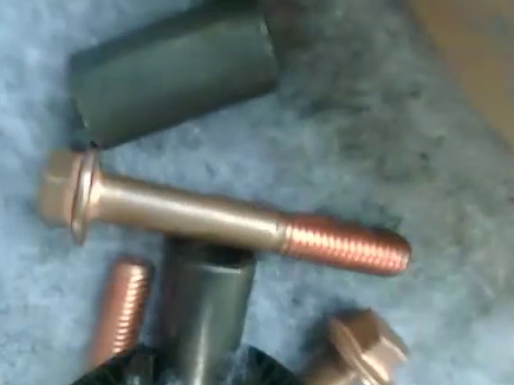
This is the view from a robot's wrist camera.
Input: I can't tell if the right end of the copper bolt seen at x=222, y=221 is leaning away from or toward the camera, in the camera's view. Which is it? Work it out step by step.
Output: Ends: right x=409, y=257; left x=40, y=185
Axis, left to right (right, down, forward): [0.95, 0.20, 0.24]
Result: away
